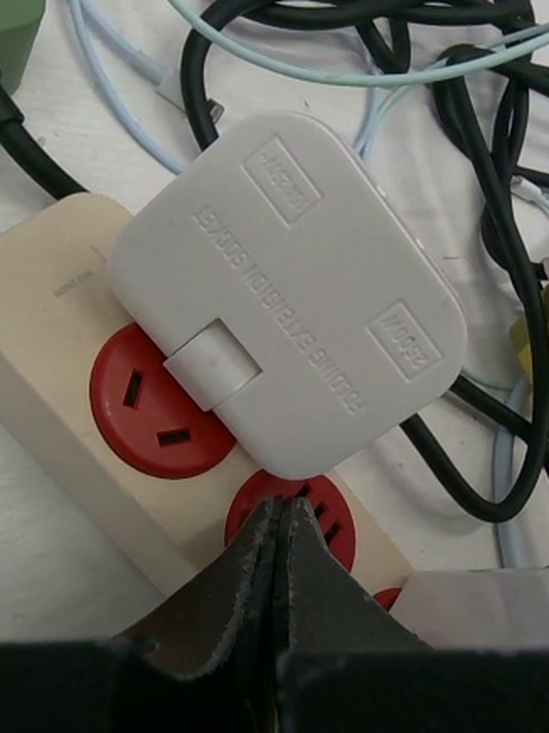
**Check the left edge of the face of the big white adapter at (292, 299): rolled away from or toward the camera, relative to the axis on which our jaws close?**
Away from the camera

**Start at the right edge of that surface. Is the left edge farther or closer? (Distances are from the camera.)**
Farther

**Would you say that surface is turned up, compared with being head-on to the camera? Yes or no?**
No

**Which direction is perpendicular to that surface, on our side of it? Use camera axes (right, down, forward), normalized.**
[-0.19, 0.27, -0.94]

